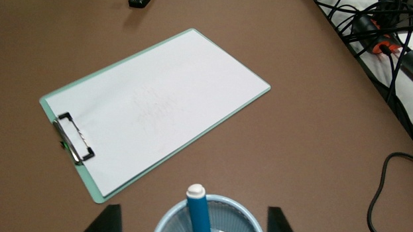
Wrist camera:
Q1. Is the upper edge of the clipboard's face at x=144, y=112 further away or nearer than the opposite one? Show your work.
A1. Normal (right, down, forward): [-0.01, -0.62, -0.78]
Result: further away

